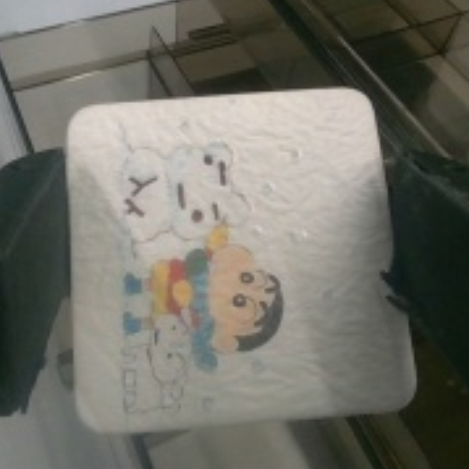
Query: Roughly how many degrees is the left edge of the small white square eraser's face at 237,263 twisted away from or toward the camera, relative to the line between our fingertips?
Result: 0°.
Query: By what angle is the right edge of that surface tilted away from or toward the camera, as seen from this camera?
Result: 6° away.
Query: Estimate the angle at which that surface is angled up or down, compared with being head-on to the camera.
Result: 1° up.
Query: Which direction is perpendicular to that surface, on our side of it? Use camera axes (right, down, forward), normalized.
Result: x=0.11, y=-0.07, z=-0.99
